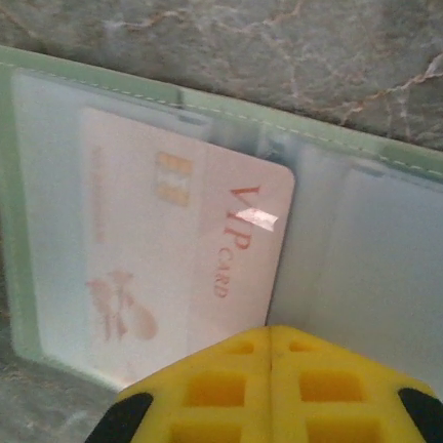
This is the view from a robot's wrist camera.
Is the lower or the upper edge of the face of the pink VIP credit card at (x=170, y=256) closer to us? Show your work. Normal (right, down, forward): (-0.48, 0.39, -0.79)
Result: the upper edge
